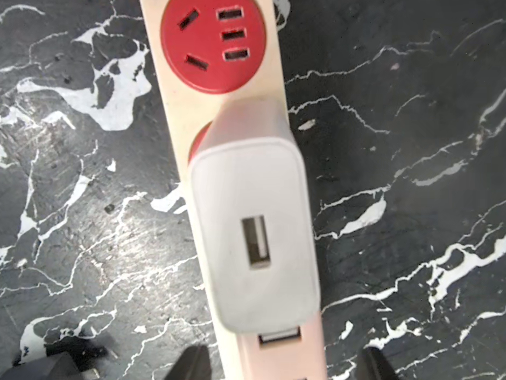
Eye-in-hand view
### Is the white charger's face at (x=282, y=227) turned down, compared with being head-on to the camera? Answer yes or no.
yes

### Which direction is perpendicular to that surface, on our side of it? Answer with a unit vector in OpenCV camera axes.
[-0.05, 0.37, -0.93]

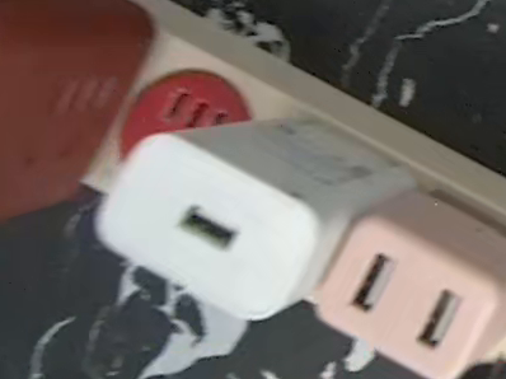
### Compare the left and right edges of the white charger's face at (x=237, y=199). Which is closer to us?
the right edge

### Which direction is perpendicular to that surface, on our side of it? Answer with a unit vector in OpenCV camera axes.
[-0.49, 0.13, -0.86]

